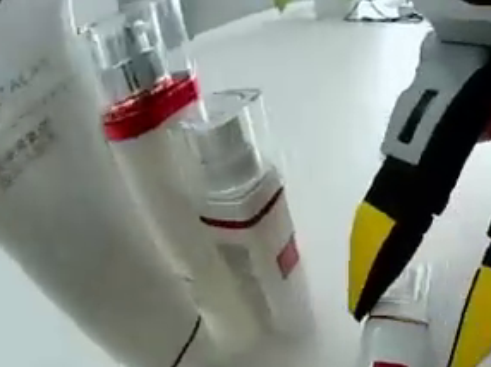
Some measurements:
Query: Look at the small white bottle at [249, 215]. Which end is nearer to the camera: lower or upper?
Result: the upper end
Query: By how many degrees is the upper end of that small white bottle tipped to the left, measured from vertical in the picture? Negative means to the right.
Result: 18
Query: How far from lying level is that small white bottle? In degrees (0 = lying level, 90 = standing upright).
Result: 85°
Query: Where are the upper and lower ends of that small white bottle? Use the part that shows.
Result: [214, 92] and [293, 336]
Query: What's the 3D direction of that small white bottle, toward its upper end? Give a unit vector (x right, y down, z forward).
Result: [-0.27, -0.86, -0.43]
